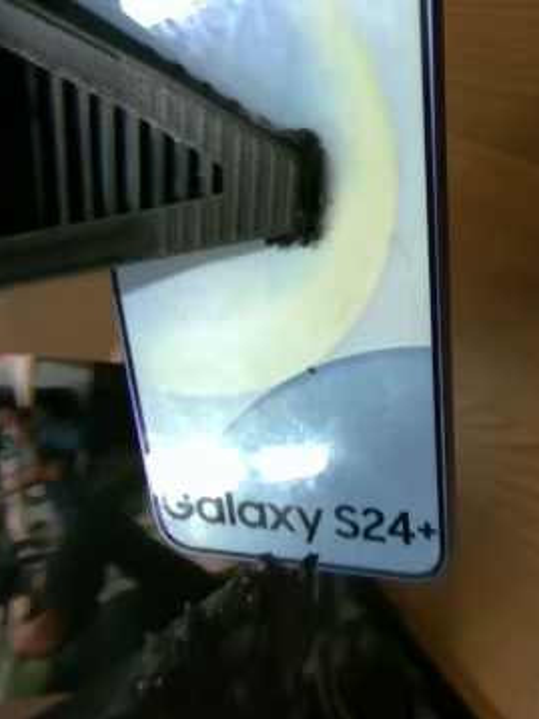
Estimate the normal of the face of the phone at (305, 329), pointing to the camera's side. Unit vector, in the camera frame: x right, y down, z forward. x=-0.49, y=0.28, z=-0.82
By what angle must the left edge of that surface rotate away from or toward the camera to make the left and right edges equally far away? turn it toward the camera by 28 deg
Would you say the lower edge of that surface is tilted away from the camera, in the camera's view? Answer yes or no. yes
